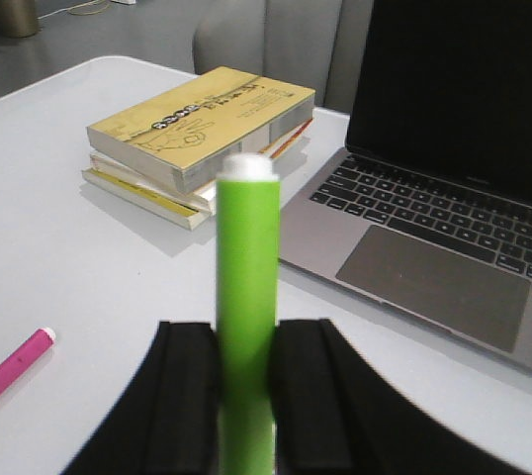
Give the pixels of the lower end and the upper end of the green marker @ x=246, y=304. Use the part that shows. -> x=245, y=474 and x=247, y=153
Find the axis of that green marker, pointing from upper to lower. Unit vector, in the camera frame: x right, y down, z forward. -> (-0.01, 0.97, 0.25)
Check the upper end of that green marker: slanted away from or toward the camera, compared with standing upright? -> Away.
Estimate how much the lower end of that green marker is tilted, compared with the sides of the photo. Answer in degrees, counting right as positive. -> 0
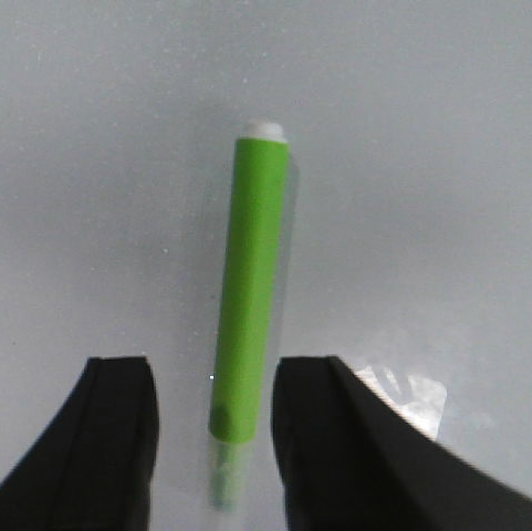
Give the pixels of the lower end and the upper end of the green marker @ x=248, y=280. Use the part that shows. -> x=230, y=443 and x=266, y=122
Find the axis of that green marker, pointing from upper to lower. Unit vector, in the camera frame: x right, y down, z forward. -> (-0.12, 0.98, 0.15)
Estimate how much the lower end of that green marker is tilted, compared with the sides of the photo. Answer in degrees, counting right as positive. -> -6
